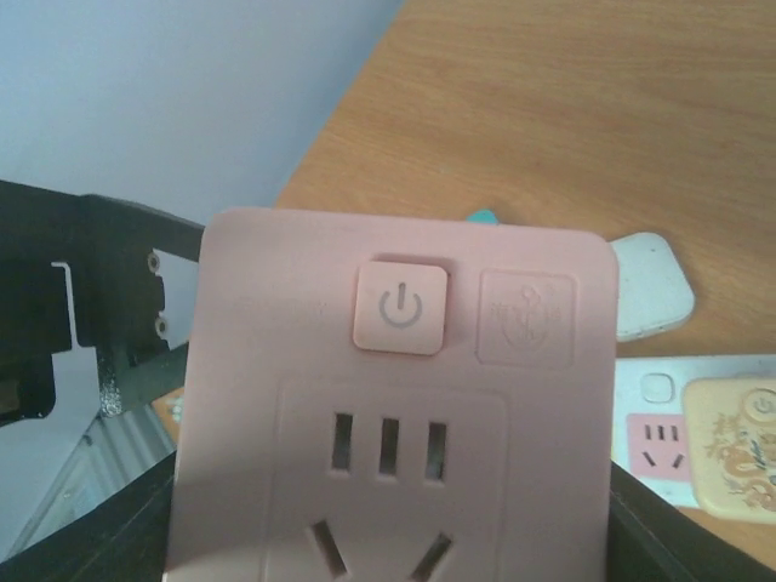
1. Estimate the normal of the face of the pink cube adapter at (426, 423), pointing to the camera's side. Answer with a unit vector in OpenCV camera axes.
x=-0.09, y=-0.13, z=-0.99
